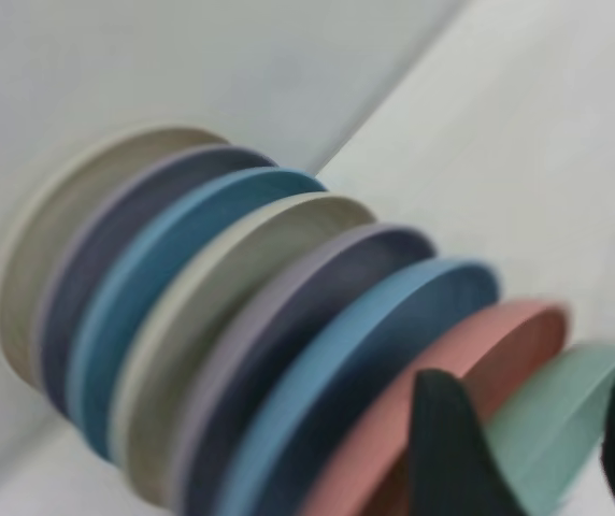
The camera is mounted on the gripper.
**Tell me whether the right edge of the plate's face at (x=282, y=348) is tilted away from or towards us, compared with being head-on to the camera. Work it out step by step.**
Normal (right, down, forward): [0.65, 0.45, -0.61]
Result: away

